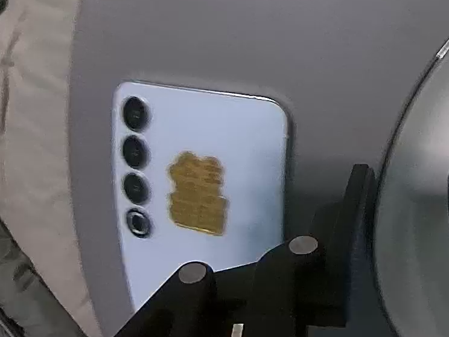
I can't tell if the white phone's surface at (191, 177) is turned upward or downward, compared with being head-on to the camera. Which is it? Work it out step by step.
Normal (right, down, forward): x=-0.33, y=0.21, z=-0.92
Result: down
